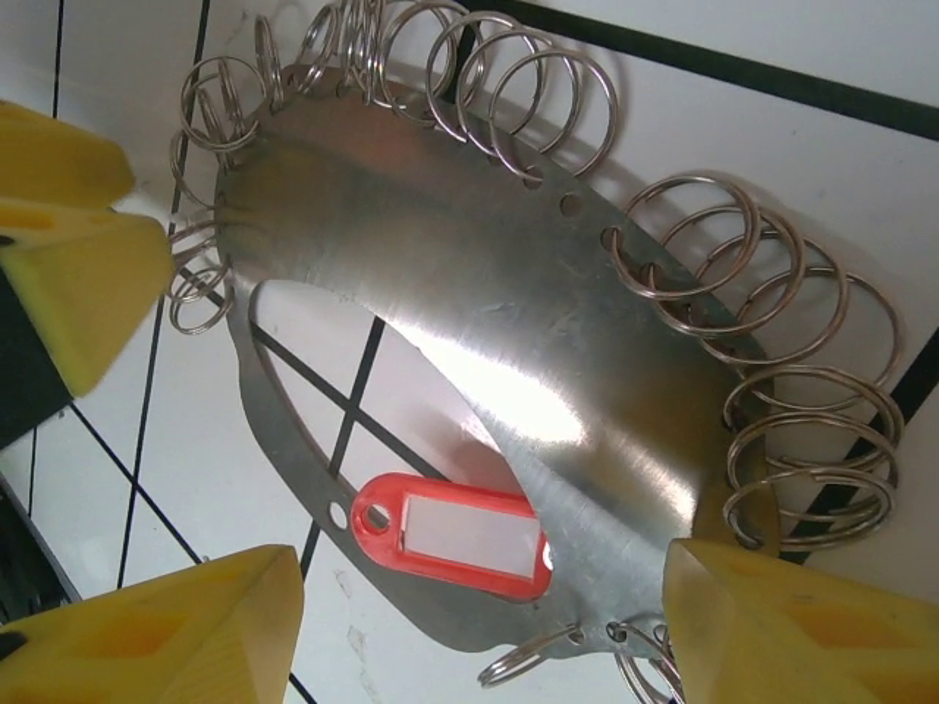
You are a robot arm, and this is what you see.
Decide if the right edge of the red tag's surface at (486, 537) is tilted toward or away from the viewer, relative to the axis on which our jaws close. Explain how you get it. Normal (right, down, forward): x=-0.35, y=0.14, z=-0.93
Line between the fingertips: x=1.00, y=-0.02, z=-0.01
Result: toward
